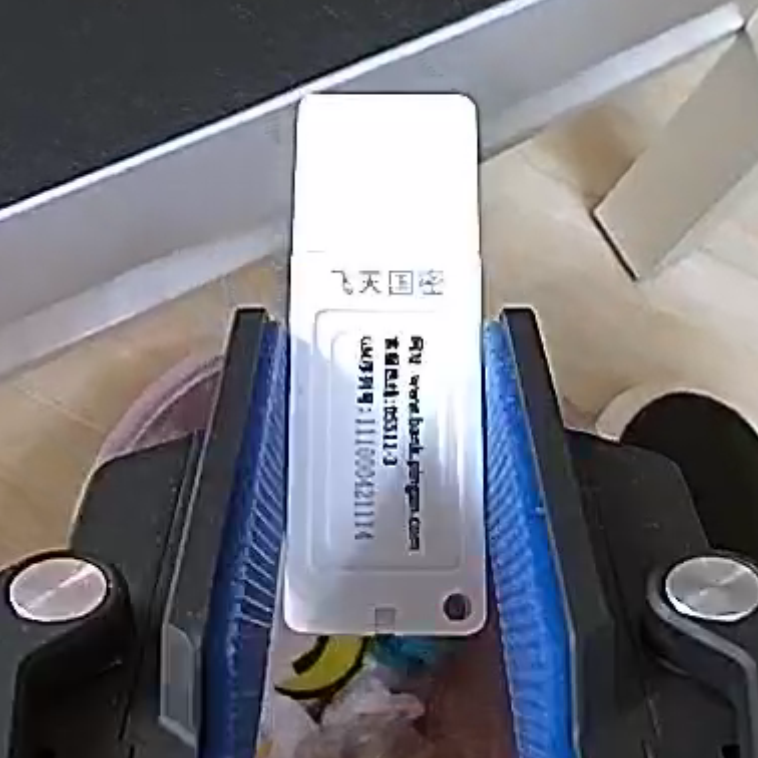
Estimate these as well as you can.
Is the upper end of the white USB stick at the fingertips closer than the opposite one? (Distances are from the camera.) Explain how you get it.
Ends: upper column 377, row 96; lower column 395, row 635
Axis, lower to upper (right, down, forward): x=-0.03, y=-0.99, z=0.15
Result: no

